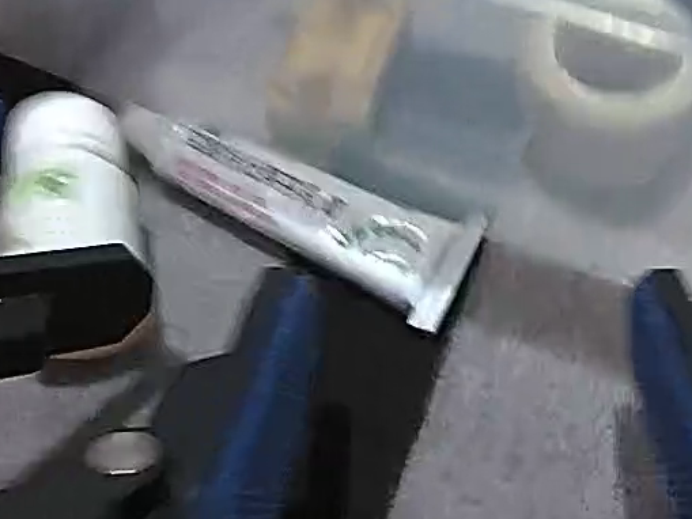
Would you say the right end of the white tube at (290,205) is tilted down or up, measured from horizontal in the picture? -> Down.
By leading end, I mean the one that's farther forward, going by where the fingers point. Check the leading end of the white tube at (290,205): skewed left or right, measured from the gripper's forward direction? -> Left.
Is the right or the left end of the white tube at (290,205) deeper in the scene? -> Left.
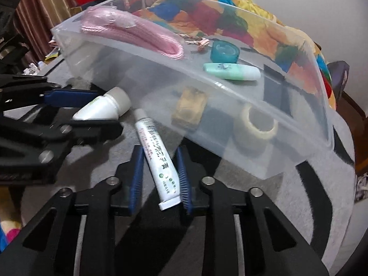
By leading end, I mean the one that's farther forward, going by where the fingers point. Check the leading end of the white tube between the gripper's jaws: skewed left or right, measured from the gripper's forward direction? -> Left.
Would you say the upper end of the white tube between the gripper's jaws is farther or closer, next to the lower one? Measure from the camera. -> Farther.
